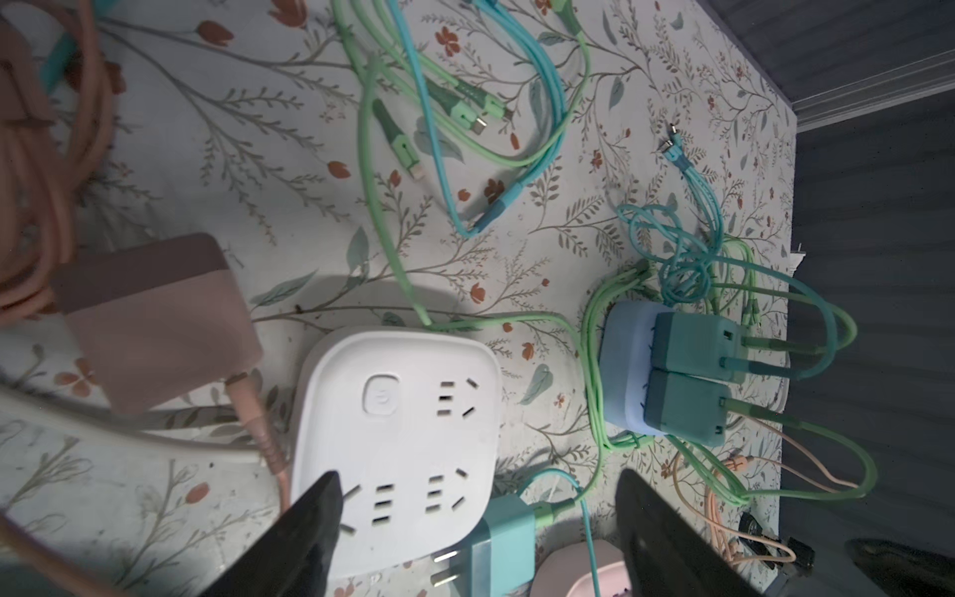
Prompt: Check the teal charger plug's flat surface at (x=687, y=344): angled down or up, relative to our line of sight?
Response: Up

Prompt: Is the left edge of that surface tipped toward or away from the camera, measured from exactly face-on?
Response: Away from the camera

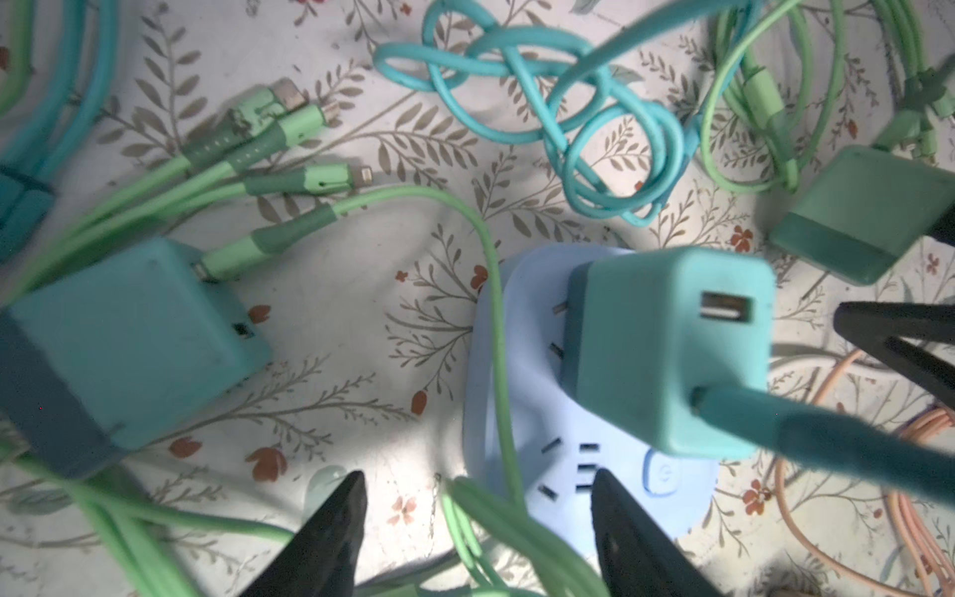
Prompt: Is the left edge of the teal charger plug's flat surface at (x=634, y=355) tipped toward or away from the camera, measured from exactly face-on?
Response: Away from the camera

